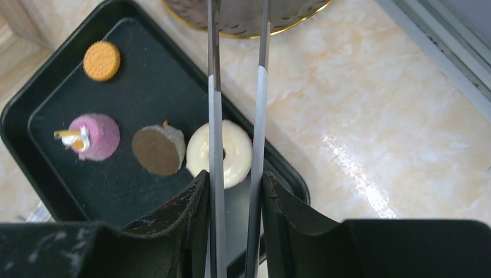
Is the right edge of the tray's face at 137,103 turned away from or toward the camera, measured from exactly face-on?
toward
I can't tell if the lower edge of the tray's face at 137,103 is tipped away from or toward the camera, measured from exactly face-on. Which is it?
toward
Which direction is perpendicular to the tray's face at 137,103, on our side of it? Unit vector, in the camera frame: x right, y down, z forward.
[-0.18, -0.08, -0.98]
